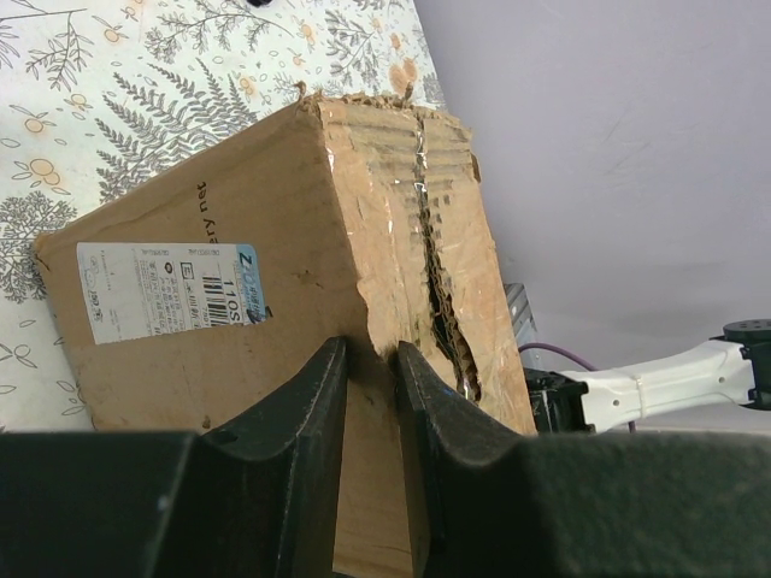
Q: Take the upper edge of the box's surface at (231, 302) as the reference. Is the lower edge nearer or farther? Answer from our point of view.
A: Farther
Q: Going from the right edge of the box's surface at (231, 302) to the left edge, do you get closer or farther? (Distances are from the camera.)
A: Farther
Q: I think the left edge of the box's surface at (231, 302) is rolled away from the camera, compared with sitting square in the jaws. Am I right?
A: Yep
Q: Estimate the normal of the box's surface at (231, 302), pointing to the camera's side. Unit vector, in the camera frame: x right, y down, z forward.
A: x=-0.54, y=0.24, z=-0.81
